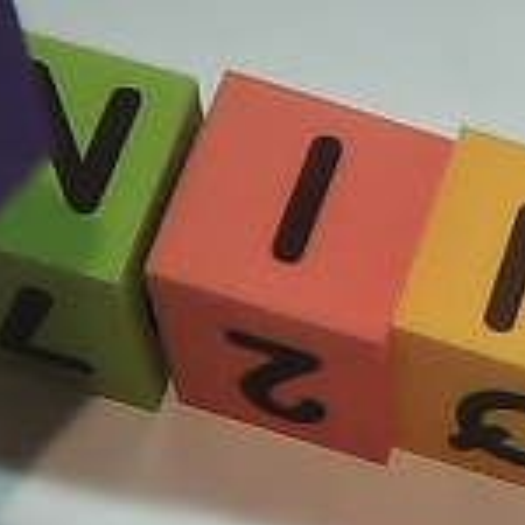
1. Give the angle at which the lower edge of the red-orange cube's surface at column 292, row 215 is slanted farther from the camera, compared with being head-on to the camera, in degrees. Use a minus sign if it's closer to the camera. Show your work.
Normal (right, down, forward): (-0.05, -0.55, -0.83)
Result: -35
